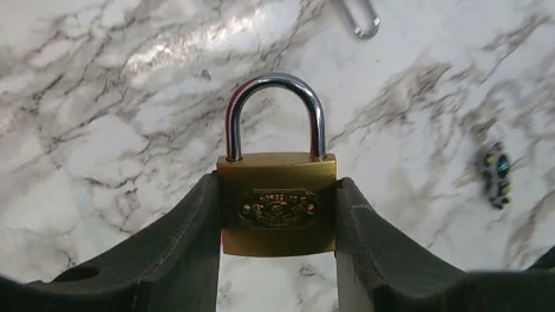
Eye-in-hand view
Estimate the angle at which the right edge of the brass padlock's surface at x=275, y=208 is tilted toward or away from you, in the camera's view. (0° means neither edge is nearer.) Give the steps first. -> Normal (right, down, forward): (-0.03, 0.32, -0.95)
Result: toward me by 2°
